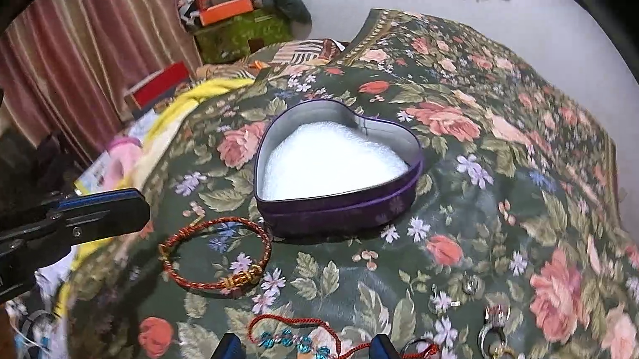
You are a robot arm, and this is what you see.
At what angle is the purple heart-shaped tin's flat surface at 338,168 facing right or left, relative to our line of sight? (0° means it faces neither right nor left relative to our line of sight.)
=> 5 degrees left
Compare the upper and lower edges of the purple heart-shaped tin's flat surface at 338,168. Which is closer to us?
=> lower
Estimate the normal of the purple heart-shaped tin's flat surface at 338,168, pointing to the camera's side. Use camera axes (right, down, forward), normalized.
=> (-0.12, -0.69, -0.71)
